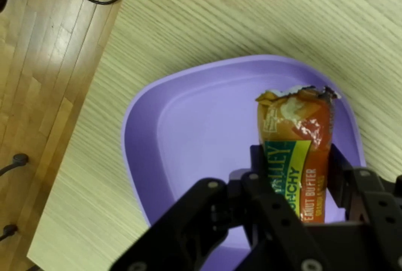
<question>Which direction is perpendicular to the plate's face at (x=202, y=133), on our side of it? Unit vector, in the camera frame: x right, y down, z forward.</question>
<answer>x=-0.40, y=0.32, z=-0.86</answer>
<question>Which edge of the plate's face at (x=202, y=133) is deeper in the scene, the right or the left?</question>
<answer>the left edge</answer>
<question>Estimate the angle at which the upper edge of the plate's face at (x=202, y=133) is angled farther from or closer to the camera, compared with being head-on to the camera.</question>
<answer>20° closer to the camera</answer>
